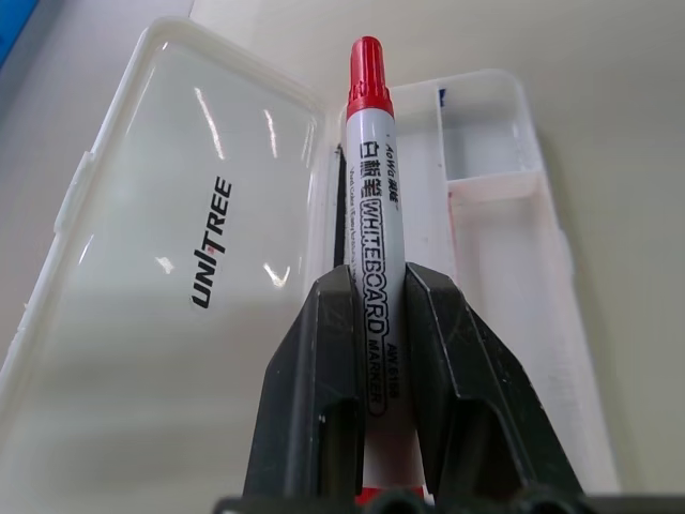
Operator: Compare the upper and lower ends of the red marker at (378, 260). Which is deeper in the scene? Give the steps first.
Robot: Ends: lower (392, 486); upper (364, 37)
Axis, upper to lower (right, down, forward): x=0.02, y=0.90, z=-0.44
Result: the upper end
